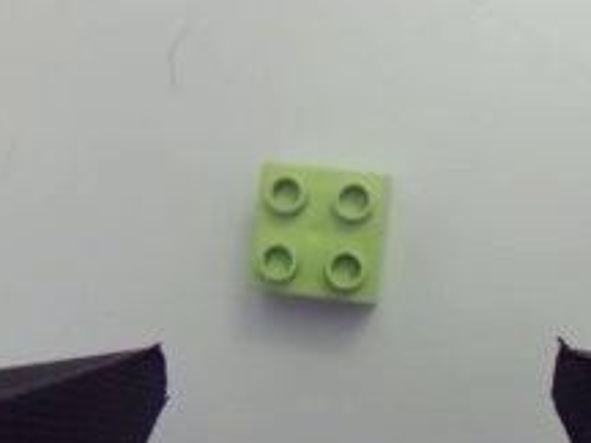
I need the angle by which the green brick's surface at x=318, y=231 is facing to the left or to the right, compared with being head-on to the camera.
left by 6°
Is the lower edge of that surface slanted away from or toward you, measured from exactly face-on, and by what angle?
toward by 3°
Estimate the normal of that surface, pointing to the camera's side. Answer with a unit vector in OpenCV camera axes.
[-0.15, -0.07, -0.99]
